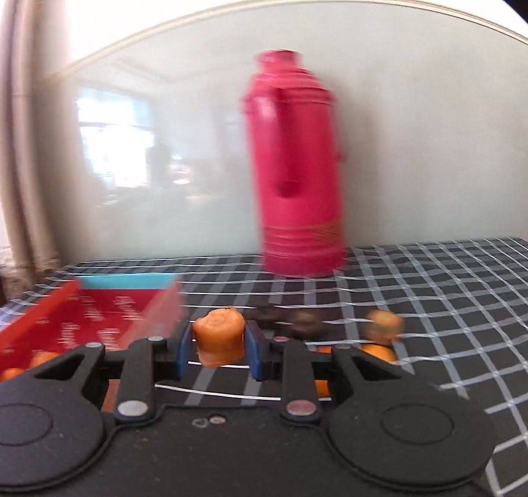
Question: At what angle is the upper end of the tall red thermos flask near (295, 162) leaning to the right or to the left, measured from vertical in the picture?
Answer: to the left by 6°

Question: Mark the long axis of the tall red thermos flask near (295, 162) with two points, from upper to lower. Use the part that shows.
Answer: (278, 50) and (302, 277)

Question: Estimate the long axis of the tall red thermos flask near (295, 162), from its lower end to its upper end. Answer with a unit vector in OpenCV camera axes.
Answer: (-0.08, -0.94, -0.34)

